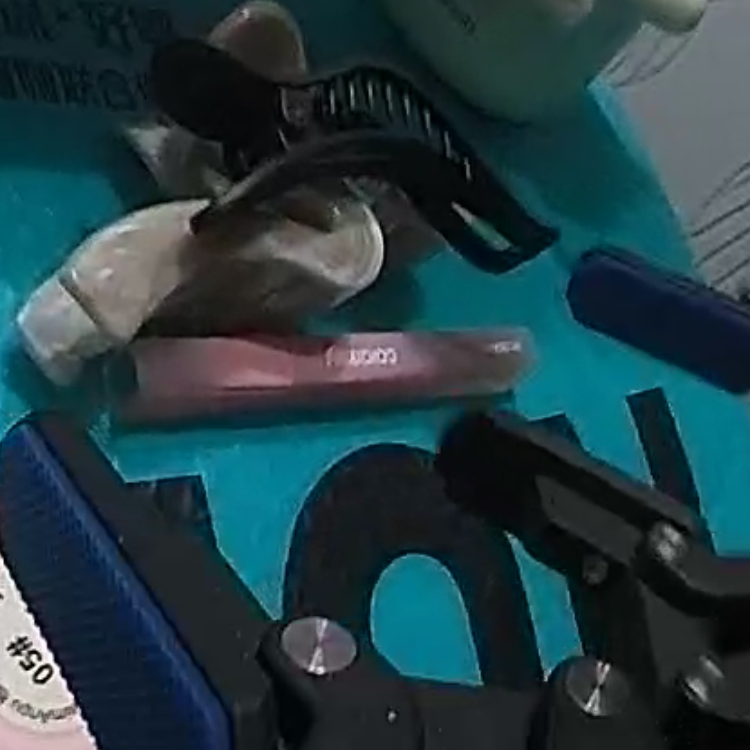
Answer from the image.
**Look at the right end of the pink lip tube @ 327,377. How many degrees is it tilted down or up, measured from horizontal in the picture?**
4° up

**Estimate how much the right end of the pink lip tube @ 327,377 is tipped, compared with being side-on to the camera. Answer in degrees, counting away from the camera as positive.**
47

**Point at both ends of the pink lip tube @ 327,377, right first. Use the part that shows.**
534,358 and 117,387

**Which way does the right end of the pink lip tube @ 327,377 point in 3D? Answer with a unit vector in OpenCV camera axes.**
x=0.68, y=-0.02, z=0.74

